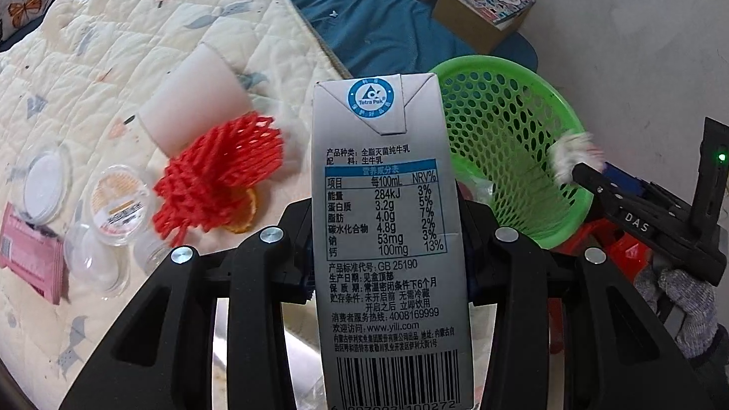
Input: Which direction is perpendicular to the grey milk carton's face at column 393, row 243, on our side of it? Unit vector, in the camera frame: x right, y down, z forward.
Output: x=-0.10, y=-0.09, z=-0.99
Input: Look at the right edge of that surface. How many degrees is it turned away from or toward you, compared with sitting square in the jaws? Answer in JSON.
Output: {"direction": "toward", "degrees": 3}
